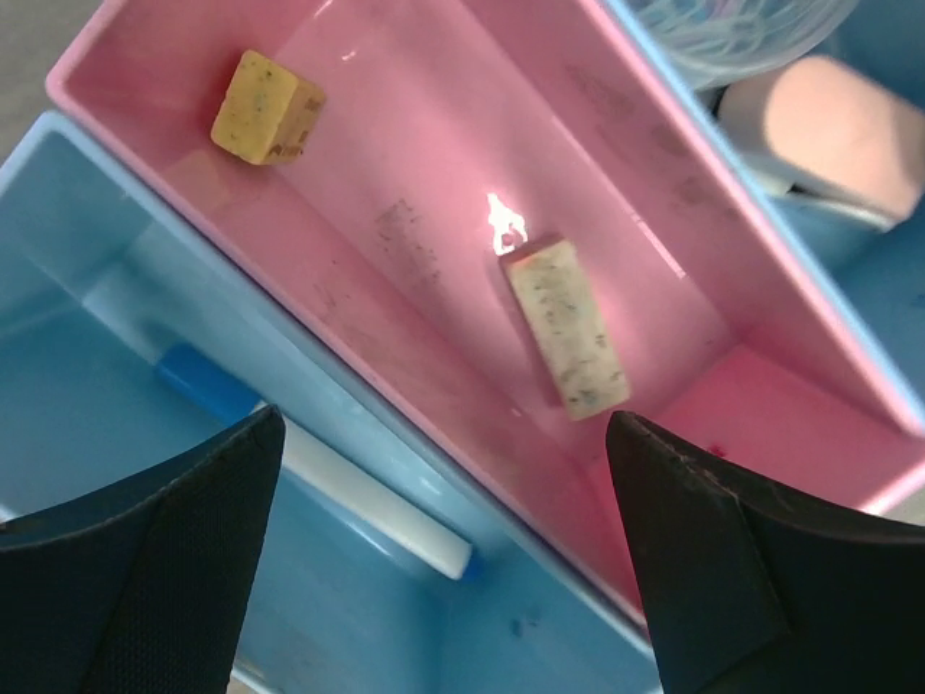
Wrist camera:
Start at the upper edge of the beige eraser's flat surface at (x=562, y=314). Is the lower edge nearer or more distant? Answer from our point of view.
more distant
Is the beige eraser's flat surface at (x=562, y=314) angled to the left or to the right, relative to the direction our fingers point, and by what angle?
0 deg
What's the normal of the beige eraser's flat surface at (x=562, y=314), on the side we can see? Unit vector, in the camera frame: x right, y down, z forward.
[0.01, 0.26, -0.97]
